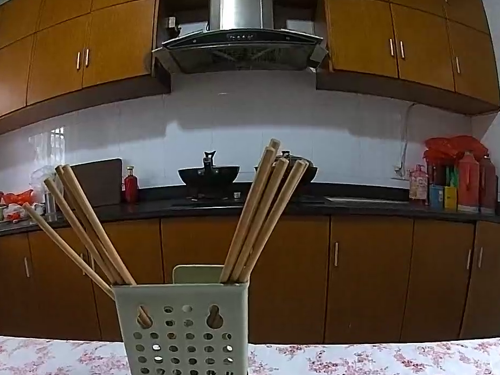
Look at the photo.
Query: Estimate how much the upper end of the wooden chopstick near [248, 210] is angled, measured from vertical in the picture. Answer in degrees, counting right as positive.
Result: 20
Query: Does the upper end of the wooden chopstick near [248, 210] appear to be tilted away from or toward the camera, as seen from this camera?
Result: Toward.
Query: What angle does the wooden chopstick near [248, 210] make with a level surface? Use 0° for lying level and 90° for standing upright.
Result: 61°.
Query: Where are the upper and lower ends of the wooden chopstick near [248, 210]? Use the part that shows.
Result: [275, 139] and [223, 283]
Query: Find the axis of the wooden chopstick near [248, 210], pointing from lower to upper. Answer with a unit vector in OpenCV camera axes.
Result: [0.30, -0.88, -0.38]
